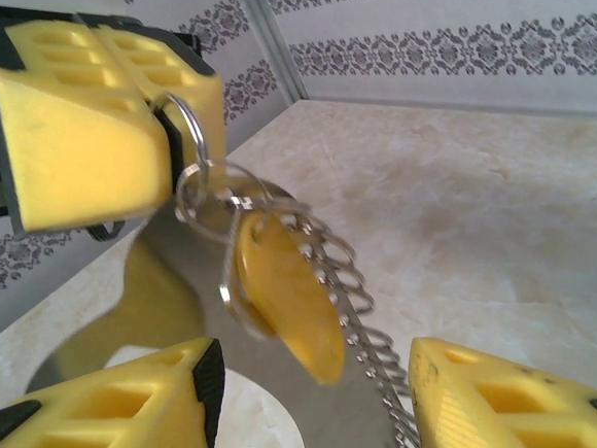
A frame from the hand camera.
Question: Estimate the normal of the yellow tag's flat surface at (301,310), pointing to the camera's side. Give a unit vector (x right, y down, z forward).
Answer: [0.66, -0.01, -0.75]

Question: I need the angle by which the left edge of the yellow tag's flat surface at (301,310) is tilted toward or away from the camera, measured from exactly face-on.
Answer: toward by 42 degrees

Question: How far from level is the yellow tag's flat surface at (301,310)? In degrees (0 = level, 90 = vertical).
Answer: 80 degrees

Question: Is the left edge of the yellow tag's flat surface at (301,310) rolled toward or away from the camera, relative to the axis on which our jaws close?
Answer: toward

